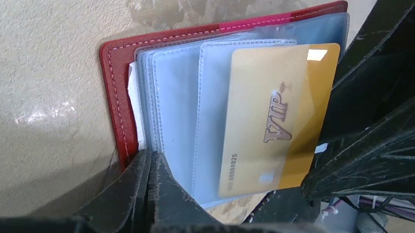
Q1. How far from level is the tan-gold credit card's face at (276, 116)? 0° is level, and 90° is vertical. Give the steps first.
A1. Normal (right, down, forward): [0.29, 0.47, -0.83]
Up: [0.82, 0.16, -0.56]
Result: 39°

